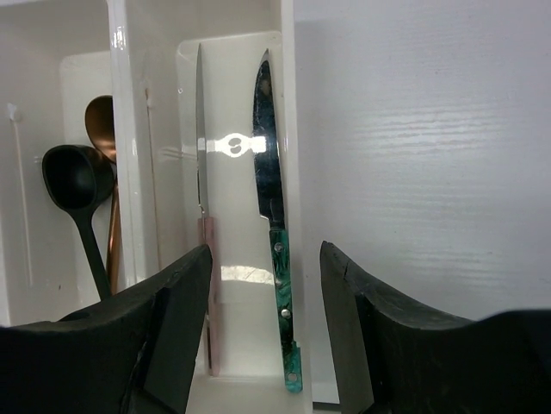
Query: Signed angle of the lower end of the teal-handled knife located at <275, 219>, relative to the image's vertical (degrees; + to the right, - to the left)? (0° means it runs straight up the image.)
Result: 6
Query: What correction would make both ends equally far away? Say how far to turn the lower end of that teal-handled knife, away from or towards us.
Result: Turn it towards us by 3 degrees
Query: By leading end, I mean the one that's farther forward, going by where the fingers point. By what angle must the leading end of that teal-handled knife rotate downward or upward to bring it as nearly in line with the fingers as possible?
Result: Turn it downward by 41 degrees
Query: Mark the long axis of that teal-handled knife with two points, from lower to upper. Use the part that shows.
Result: <294, 392> and <256, 51>
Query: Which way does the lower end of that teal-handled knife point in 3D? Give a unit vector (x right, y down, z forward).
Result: (0.11, 0.99, 0.01)
